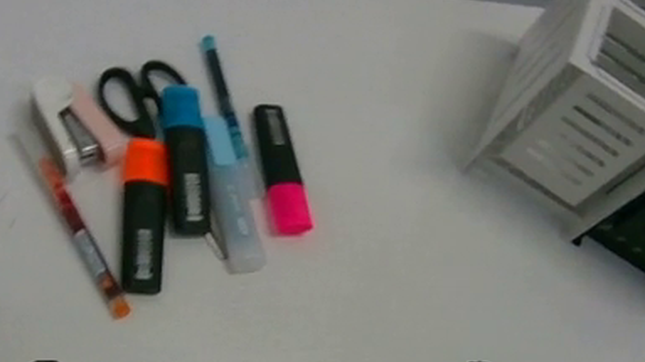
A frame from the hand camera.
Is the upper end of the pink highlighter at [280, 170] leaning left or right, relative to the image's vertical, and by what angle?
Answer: 12° left
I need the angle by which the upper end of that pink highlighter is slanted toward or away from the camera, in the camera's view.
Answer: 34° away
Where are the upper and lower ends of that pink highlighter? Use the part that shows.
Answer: [265, 103] and [294, 235]
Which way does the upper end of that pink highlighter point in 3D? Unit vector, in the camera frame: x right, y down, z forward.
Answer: (-0.21, -0.82, 0.54)
